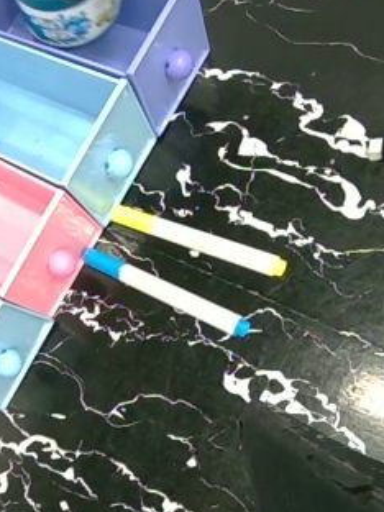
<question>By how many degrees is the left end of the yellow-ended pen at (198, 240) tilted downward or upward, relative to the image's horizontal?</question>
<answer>18 degrees up.</answer>
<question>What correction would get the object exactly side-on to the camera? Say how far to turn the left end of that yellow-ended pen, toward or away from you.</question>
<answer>Turn it 16 degrees toward me.</answer>
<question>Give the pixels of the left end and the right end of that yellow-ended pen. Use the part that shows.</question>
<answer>(114, 212) and (285, 269)</answer>
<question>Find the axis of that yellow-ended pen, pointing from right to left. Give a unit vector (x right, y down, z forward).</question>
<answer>[-0.91, -0.32, 0.27]</answer>
